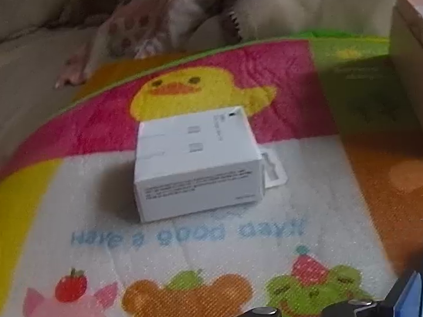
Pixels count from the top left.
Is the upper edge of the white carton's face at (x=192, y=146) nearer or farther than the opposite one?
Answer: Farther
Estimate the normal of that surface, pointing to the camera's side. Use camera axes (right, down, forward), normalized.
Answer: [-0.12, -0.86, -0.49]
